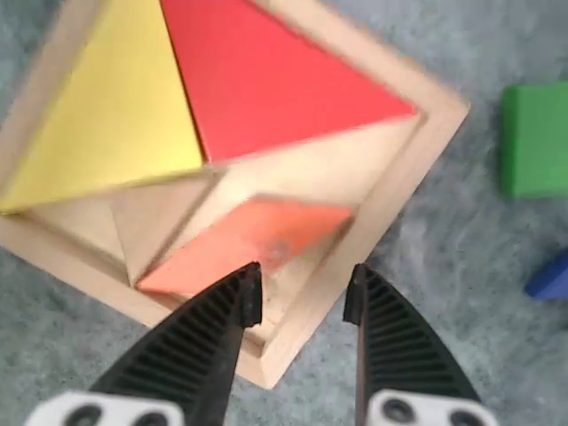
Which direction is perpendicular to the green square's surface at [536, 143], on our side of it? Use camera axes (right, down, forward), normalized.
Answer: (-0.02, 0.19, -0.98)
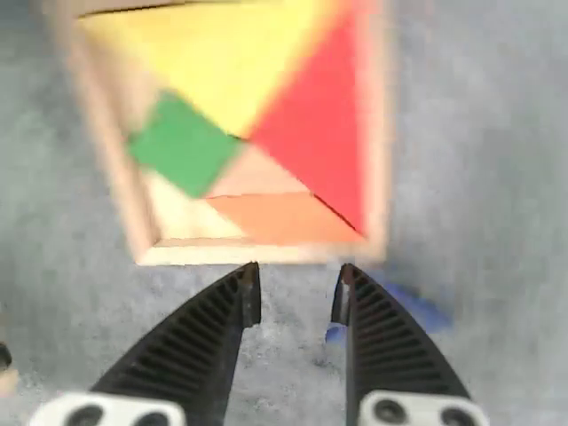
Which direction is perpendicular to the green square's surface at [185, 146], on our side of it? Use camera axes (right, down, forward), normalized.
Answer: (-0.02, 0.45, -0.89)
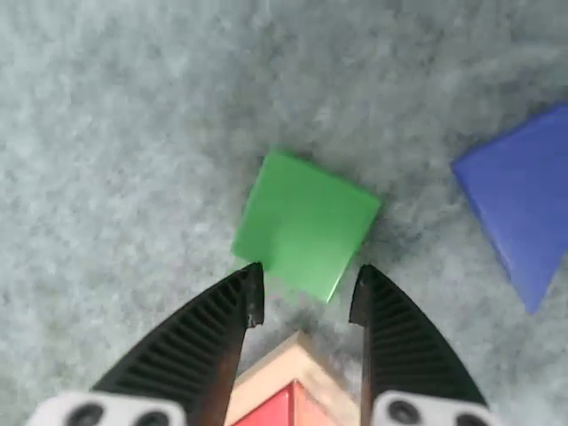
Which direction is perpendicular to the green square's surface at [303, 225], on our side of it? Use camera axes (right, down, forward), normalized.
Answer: (-0.29, 0.22, -0.93)
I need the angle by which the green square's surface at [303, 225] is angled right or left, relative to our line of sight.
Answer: left by 15 degrees
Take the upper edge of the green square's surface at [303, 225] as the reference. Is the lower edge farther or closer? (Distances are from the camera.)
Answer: farther
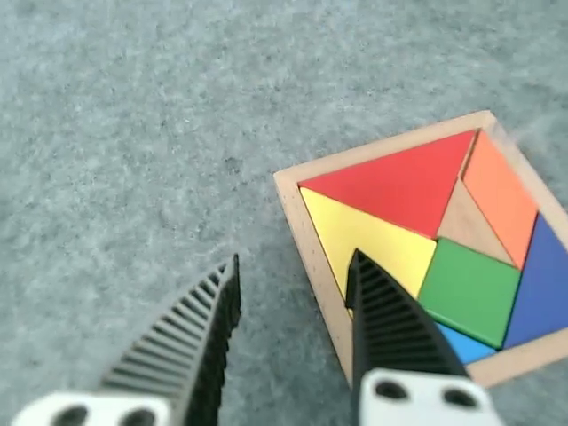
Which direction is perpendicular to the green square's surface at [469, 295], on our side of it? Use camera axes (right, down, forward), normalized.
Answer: (-0.05, -0.46, -0.89)
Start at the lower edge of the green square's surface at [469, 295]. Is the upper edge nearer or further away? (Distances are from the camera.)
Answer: further away
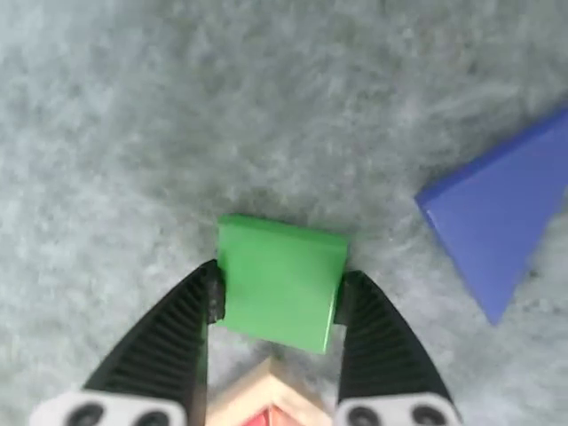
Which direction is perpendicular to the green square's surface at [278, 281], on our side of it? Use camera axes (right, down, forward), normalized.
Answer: (-0.19, 0.33, -0.93)
